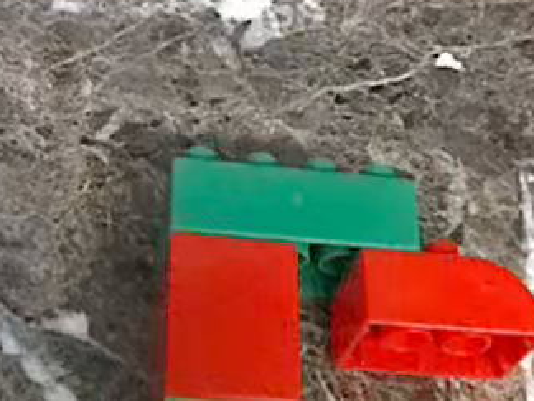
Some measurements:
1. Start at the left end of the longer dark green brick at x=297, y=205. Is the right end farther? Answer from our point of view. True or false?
True.
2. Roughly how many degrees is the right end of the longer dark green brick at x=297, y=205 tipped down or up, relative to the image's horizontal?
Down by 7°.
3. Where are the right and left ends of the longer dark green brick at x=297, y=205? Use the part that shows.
x=424, y=219 and x=170, y=190
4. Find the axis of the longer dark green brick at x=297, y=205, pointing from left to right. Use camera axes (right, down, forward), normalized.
x=0.98, y=0.10, z=0.19
